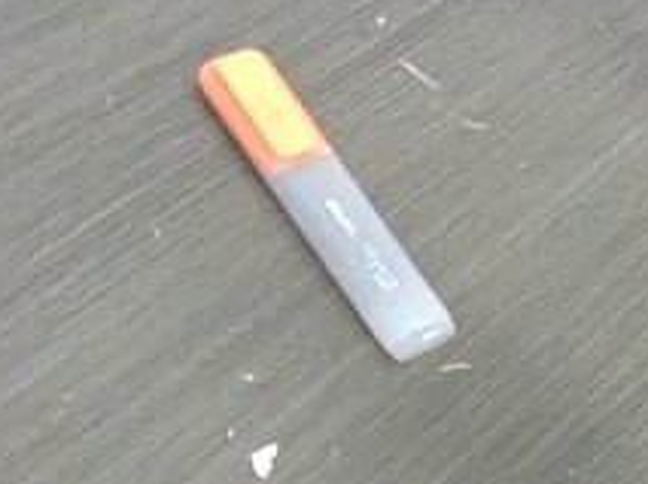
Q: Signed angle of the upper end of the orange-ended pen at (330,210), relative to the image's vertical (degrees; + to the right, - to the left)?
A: -35
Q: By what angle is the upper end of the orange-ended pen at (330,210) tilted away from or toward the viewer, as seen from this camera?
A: 23 degrees away
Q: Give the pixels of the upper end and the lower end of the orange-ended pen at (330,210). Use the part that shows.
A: (220,55) and (430,352)
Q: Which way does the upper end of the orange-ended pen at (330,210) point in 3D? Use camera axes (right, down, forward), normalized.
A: x=-0.50, y=-0.78, z=0.37
